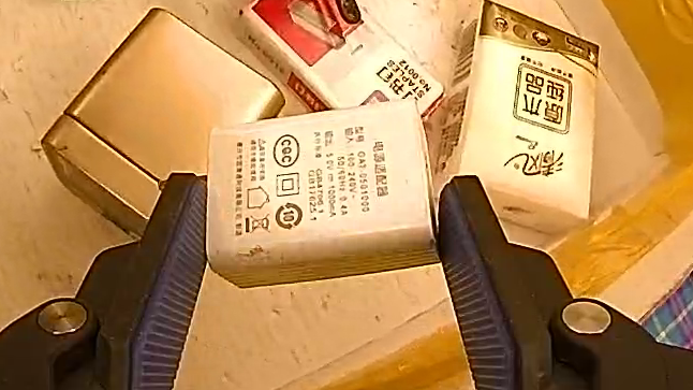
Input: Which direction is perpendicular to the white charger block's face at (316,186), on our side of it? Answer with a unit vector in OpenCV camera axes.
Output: x=-0.15, y=-0.34, z=-0.93
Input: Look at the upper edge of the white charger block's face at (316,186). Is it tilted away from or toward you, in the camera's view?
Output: away
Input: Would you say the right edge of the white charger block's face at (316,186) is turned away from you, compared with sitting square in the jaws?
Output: no
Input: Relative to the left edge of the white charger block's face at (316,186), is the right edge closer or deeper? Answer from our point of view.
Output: closer
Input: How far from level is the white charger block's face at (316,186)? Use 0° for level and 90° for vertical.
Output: 26 degrees
